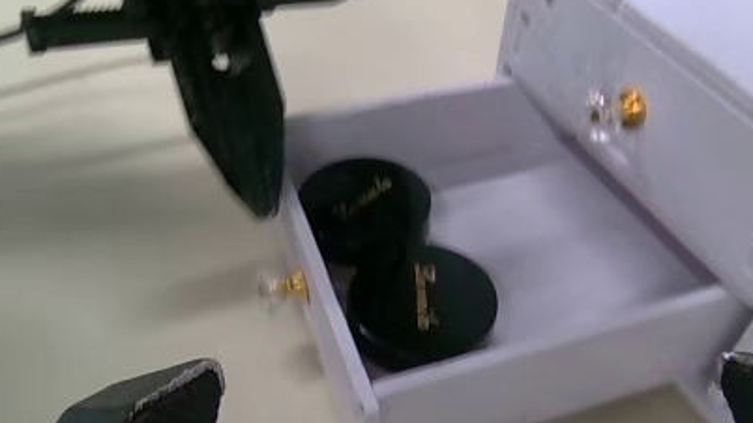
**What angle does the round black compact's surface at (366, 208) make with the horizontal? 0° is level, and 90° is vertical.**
6 degrees.

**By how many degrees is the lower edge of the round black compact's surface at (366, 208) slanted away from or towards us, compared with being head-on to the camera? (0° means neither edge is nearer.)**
42 degrees towards.

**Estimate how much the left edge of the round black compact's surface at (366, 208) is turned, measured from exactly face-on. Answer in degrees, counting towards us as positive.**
0

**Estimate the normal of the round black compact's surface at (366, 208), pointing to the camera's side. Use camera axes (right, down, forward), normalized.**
x=0.01, y=-0.67, z=-0.75

